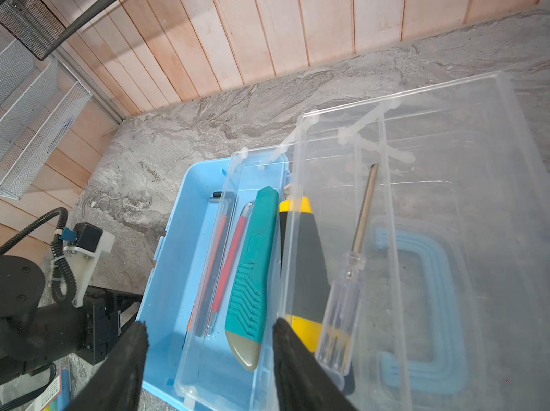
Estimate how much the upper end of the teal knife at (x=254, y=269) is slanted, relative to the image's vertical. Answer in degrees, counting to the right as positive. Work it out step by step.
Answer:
Ends: upper (x=269, y=186); lower (x=236, y=366)
Result: 10
